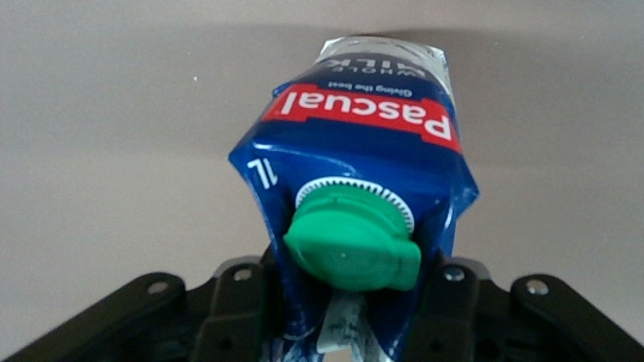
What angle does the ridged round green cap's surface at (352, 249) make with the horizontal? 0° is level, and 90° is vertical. 11 degrees.
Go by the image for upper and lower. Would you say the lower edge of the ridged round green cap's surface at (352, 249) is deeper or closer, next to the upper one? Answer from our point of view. Deeper.
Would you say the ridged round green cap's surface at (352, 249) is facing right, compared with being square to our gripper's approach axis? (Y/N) N
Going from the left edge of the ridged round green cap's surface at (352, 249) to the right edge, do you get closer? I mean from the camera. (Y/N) Y
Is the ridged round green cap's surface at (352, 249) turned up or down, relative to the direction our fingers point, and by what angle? 19 degrees down.
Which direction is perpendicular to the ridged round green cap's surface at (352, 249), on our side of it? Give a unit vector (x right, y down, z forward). (-0.25, 0.59, -0.77)
